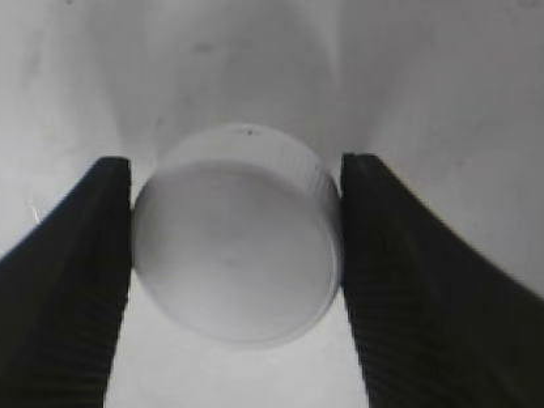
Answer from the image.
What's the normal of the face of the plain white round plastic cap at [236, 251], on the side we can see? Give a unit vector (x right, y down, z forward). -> (-0.14, 0.42, -0.90)
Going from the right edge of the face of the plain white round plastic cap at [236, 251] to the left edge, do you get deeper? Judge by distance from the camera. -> Yes
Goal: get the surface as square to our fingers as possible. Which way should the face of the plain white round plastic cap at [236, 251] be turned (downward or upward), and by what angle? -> Turn it 11° downward
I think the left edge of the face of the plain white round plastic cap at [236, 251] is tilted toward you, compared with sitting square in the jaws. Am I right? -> No
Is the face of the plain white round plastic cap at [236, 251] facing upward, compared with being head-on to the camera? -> No
